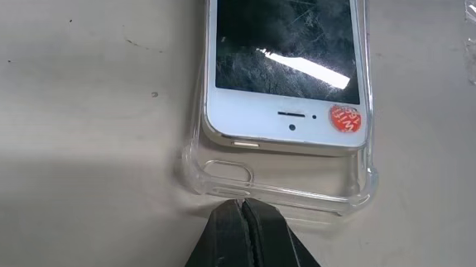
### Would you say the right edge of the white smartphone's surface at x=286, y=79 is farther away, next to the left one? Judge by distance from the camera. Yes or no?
Yes.

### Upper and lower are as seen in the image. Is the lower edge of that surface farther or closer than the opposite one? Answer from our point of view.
Closer.

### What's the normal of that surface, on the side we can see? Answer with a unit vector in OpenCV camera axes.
x=0.19, y=-0.42, z=-0.89

